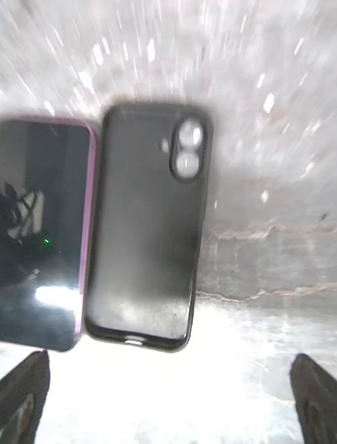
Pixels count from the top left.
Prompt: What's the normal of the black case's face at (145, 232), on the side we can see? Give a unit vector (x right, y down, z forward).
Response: [-0.09, 0.03, -1.00]

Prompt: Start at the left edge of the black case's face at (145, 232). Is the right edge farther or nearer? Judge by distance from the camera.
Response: Nearer.

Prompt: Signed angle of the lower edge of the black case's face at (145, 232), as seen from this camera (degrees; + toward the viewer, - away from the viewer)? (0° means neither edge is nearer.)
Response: -4

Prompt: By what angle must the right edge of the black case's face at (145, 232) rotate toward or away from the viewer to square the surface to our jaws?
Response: Turn it away from the viewer by 5°.

